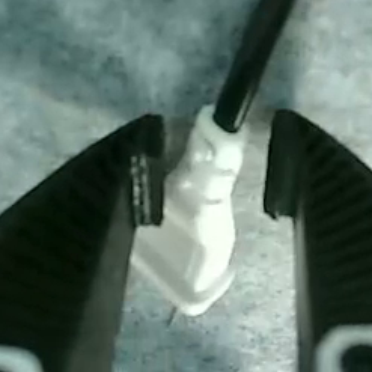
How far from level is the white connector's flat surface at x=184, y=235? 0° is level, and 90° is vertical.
21°
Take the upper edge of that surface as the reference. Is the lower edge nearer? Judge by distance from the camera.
No
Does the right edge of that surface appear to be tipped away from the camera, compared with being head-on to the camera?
No
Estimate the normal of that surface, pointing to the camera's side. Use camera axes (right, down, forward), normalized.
[-0.31, 0.63, -0.71]
